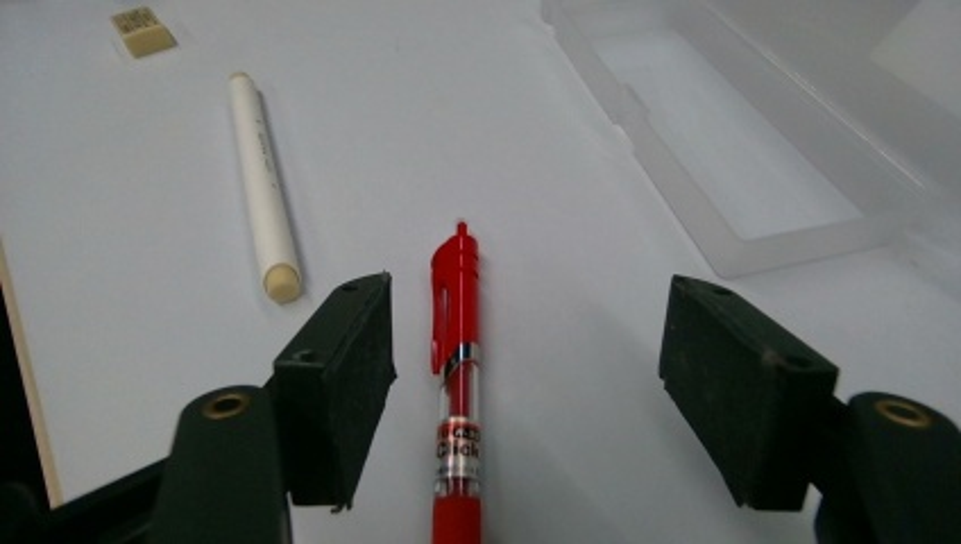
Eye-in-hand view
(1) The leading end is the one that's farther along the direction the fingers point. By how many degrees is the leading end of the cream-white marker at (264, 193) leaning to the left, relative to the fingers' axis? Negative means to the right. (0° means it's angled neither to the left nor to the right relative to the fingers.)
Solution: 27
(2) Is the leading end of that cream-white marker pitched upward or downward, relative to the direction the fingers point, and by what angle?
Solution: 33° up
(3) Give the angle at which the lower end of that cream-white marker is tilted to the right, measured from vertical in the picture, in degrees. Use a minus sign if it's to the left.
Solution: 12
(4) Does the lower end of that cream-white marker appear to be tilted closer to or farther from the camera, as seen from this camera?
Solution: Closer
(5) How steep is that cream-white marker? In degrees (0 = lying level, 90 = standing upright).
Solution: 0°
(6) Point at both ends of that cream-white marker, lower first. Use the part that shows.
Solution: (287, 303) and (238, 73)
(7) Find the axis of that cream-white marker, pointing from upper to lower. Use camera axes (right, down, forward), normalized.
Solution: (0.39, 0.72, -0.58)
